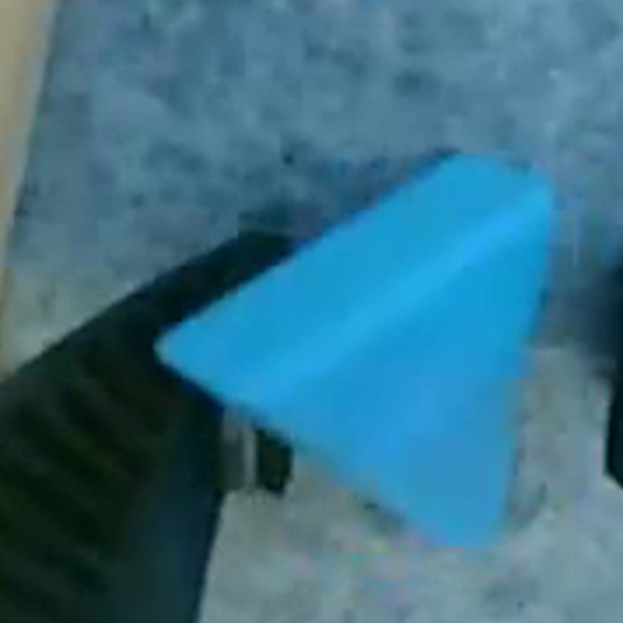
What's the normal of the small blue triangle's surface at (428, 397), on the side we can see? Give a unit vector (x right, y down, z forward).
[0.57, 0.50, -0.65]
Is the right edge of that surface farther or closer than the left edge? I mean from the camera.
Farther.
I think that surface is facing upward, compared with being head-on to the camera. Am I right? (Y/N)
N
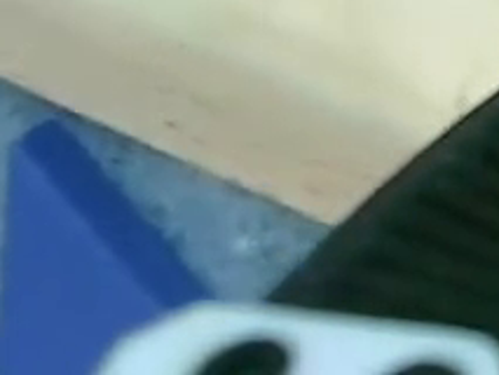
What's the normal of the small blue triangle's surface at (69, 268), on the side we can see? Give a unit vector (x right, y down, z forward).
[-0.39, 0.49, -0.78]
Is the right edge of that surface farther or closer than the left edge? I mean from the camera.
Closer.
